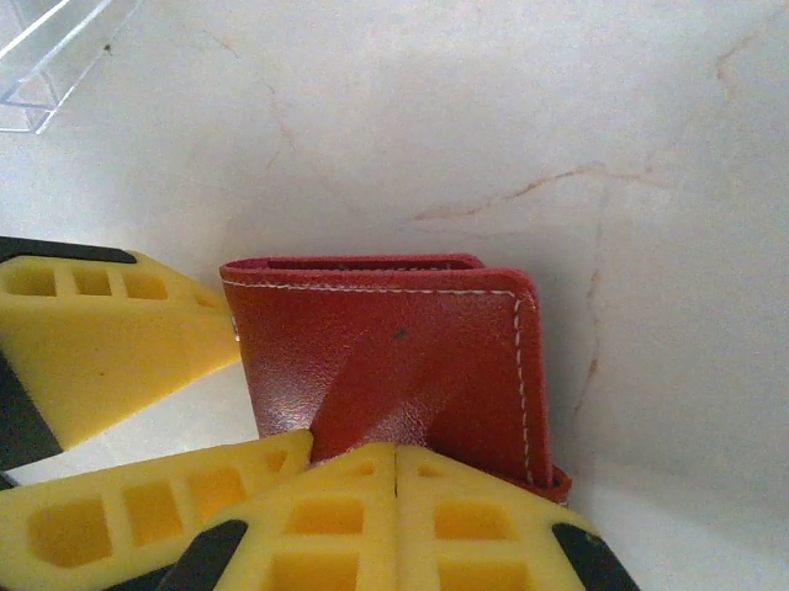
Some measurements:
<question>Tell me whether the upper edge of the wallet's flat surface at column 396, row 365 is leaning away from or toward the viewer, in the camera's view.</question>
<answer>Toward the viewer</answer>
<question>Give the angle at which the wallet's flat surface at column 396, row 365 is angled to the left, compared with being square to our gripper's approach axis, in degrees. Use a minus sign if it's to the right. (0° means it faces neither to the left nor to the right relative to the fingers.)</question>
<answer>34</answer>
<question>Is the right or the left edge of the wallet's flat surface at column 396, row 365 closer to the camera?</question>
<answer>The right edge</answer>
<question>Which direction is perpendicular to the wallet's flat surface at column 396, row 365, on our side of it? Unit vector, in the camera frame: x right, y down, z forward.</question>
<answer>x=-0.56, y=0.29, z=-0.78</answer>
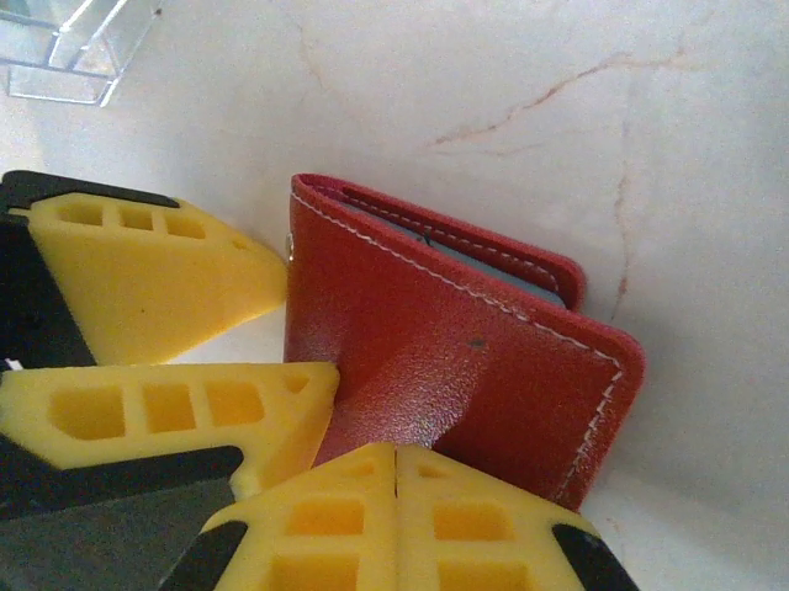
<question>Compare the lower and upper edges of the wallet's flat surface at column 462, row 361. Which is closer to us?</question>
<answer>The upper edge</answer>
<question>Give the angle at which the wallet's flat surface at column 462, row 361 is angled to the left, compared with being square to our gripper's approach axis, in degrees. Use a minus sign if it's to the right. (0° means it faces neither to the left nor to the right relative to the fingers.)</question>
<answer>42</answer>
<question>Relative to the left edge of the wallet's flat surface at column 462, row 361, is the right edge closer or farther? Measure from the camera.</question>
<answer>Closer</answer>
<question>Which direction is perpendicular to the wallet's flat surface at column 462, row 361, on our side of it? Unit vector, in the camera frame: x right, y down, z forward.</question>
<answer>x=-0.67, y=0.25, z=-0.70</answer>
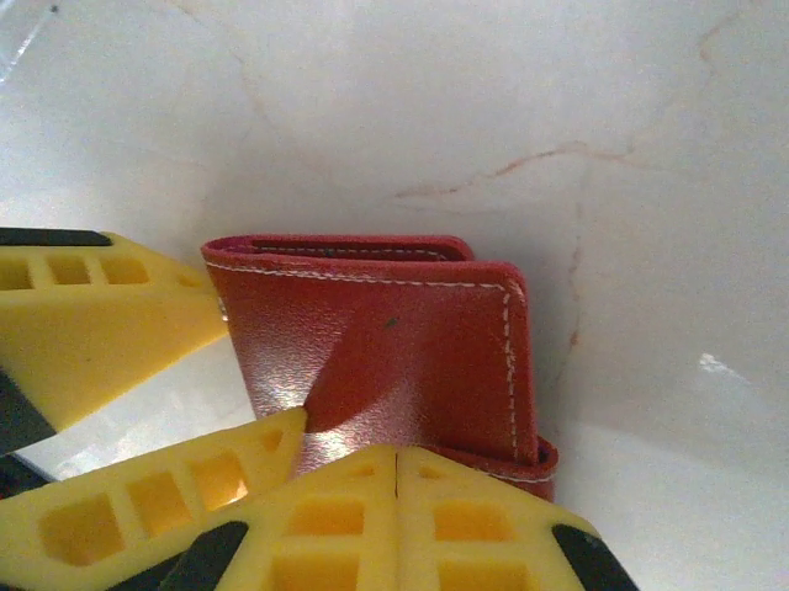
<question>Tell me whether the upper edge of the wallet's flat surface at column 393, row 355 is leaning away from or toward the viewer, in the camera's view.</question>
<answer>Toward the viewer</answer>
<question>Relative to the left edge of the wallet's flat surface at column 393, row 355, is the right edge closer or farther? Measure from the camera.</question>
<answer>Closer</answer>
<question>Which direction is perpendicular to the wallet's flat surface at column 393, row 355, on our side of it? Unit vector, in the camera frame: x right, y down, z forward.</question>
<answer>x=-0.51, y=0.39, z=-0.77</answer>
